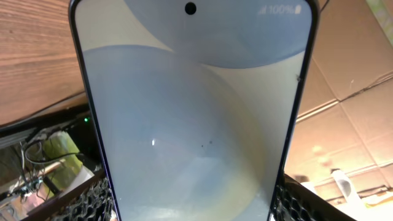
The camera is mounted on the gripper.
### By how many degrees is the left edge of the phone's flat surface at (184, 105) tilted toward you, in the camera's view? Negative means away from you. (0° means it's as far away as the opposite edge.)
-4

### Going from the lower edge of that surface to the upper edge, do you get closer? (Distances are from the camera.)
yep

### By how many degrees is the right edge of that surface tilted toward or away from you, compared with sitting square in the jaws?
1 degree toward

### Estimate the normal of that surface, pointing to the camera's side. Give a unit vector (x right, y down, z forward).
[-0.02, 0.37, -0.93]

